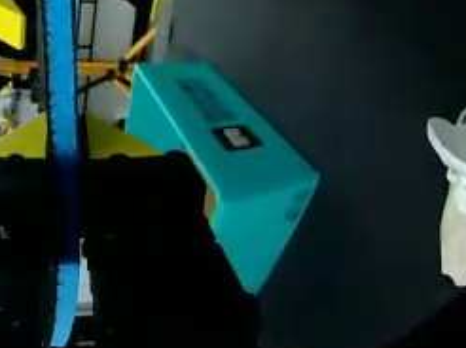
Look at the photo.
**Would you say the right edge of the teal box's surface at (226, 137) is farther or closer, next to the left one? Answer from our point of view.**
farther

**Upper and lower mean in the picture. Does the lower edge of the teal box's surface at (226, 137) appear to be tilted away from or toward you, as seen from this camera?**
toward me

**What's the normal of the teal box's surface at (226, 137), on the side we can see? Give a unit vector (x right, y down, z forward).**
[0.23, -0.78, -0.59]

